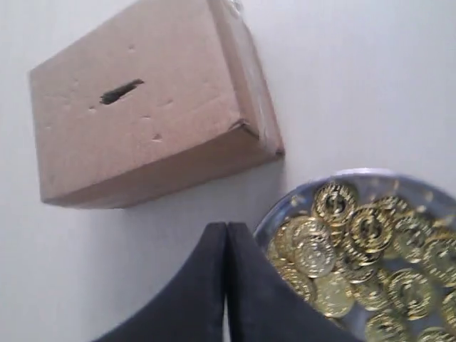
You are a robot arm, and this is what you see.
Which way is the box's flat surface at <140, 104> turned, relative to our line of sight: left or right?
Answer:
Left
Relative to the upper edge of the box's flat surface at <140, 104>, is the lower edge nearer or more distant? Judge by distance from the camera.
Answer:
Nearer
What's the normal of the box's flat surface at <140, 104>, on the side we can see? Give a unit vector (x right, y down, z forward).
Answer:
(-0.42, -0.10, -0.90)
